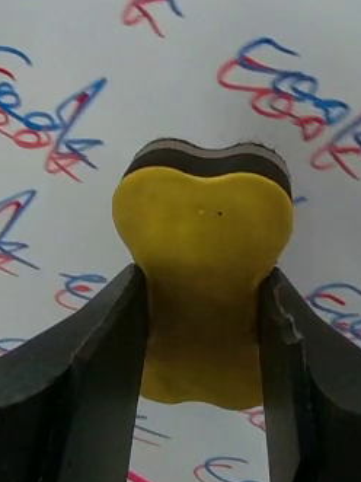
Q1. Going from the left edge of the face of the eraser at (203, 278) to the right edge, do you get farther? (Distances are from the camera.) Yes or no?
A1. no

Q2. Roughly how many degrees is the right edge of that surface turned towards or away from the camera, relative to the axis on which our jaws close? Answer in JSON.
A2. {"direction": "towards", "degrees": 4}

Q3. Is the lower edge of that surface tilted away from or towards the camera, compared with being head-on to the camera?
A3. away

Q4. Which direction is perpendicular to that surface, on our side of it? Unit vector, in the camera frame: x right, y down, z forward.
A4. [-0.15, 0.50, -0.86]

